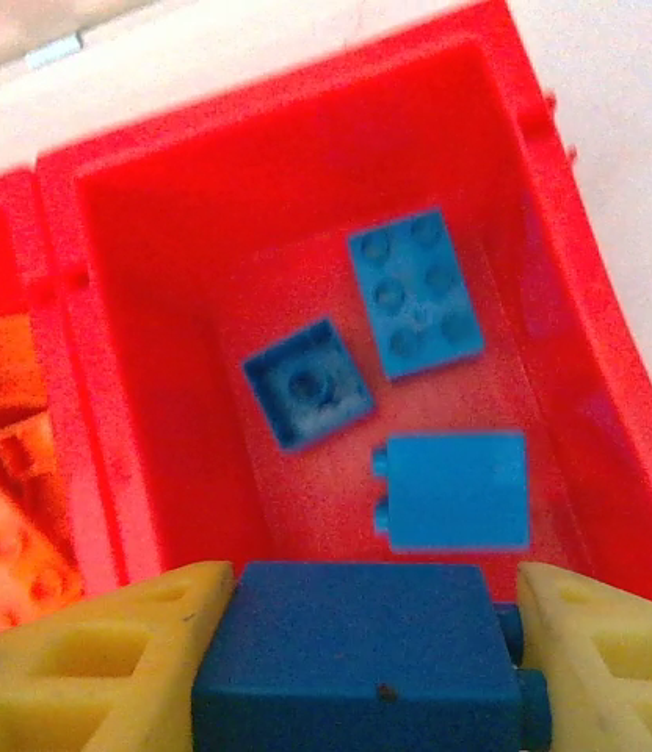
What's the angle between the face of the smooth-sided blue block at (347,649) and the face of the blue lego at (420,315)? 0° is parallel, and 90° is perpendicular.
73 degrees.
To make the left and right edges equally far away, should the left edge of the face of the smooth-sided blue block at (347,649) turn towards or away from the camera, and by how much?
Turn it 1 degree towards the camera.
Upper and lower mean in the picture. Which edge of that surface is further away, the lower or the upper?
The upper edge.
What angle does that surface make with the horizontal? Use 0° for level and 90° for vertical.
68 degrees.
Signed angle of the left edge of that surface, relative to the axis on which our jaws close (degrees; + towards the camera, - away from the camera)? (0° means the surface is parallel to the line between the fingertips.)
0
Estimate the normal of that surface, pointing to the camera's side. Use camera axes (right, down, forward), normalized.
x=-0.02, y=-0.97, z=-0.23
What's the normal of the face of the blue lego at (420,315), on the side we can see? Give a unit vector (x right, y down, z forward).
x=-0.18, y=-0.08, z=-0.98
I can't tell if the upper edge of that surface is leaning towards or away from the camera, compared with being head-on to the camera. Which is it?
Away from the camera.
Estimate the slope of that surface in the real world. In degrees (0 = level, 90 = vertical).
4 degrees.
